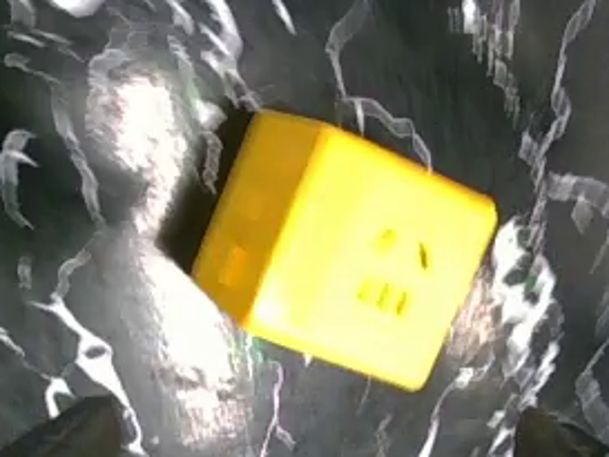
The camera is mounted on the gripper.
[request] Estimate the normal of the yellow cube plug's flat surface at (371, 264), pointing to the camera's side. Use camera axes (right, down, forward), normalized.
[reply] (0.37, 0.16, -0.92)
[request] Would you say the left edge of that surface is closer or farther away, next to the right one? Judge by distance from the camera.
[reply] closer
